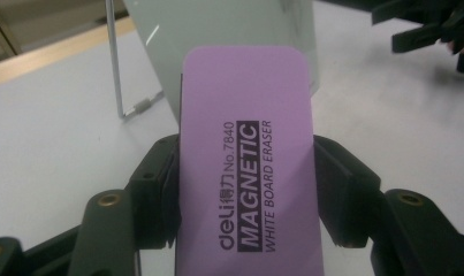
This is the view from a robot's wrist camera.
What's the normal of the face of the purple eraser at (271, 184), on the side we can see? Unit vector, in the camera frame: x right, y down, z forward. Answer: x=0.07, y=-0.18, z=-0.98
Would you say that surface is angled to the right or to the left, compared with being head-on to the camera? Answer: right
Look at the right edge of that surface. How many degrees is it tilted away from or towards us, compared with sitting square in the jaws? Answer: away by 2 deg
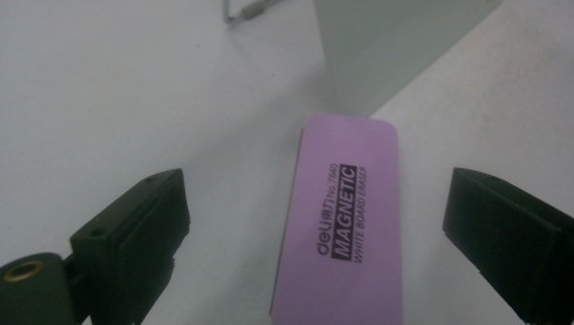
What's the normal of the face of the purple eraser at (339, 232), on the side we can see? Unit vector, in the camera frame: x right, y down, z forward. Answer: x=0.00, y=-0.49, z=-0.87
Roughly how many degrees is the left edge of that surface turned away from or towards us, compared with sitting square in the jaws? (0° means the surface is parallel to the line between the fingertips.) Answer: 0 deg
